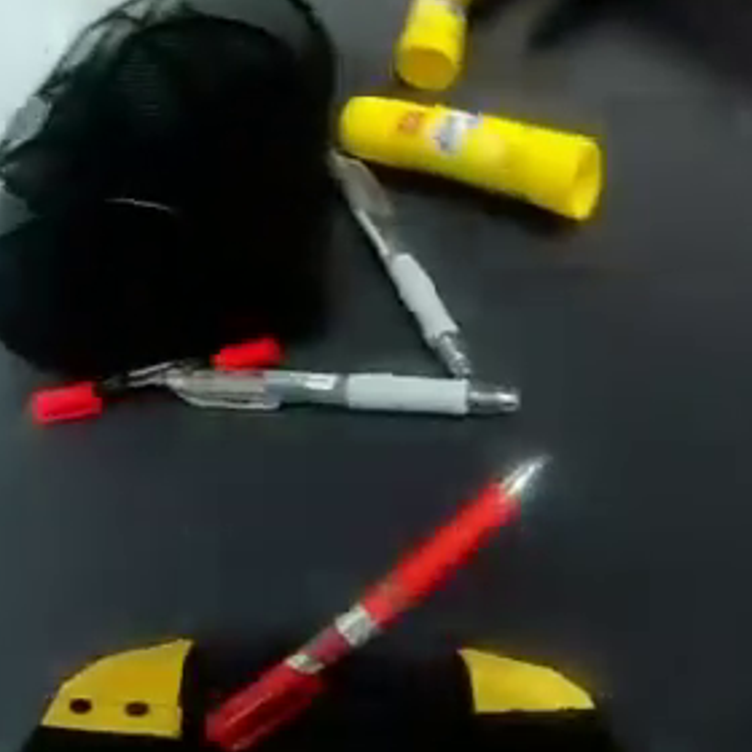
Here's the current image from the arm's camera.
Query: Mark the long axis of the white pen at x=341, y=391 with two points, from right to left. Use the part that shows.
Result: x=519, y=397 and x=162, y=386
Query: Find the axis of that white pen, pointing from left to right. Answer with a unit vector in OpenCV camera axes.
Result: [0.93, 0.02, -0.37]
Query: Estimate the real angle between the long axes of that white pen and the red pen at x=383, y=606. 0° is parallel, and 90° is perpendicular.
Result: 51°
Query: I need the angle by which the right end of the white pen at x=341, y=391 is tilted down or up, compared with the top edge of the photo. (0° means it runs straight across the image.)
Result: down by 2°
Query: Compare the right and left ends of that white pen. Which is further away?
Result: left
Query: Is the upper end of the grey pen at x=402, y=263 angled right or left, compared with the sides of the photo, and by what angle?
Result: left by 29°
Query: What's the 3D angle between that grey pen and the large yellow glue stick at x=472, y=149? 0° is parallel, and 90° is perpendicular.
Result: 33°
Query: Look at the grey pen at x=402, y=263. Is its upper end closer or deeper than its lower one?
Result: deeper
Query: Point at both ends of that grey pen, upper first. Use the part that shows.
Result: x=337, y=150 and x=462, y=379
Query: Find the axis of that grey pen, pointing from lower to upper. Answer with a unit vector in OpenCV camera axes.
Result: [-0.30, -0.75, 0.59]
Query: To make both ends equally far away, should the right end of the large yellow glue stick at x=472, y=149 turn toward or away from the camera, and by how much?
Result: turn it away from the camera by 32°
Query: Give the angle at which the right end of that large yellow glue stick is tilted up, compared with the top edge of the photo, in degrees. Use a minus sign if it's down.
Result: -13
